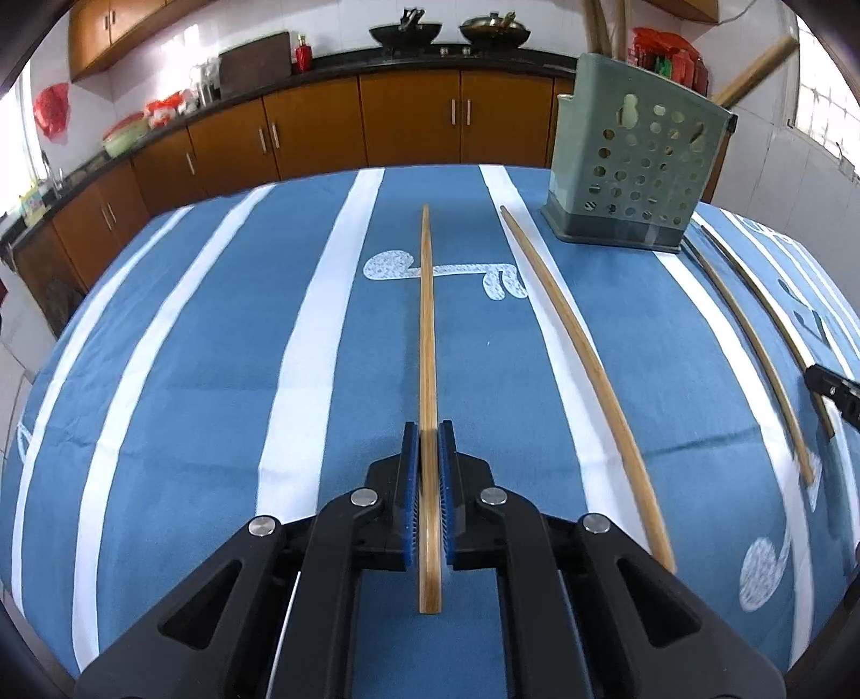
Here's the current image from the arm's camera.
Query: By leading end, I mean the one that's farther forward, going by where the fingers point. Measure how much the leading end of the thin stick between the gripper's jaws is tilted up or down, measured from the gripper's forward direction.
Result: 33° up
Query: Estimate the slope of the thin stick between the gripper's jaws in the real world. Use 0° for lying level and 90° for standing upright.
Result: 1°
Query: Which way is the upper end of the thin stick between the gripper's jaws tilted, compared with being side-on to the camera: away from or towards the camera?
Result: away
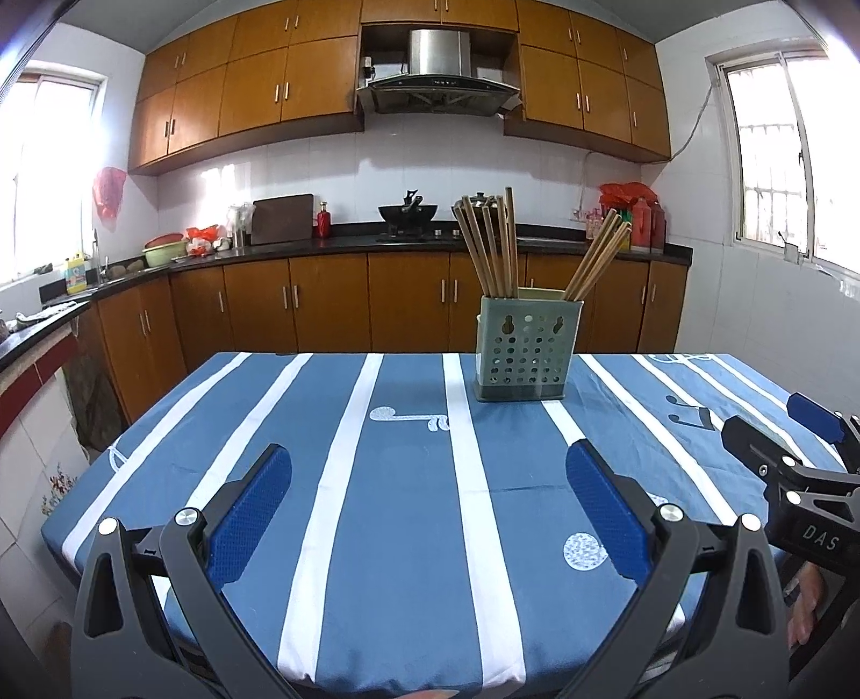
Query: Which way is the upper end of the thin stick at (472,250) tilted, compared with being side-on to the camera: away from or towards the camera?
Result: towards
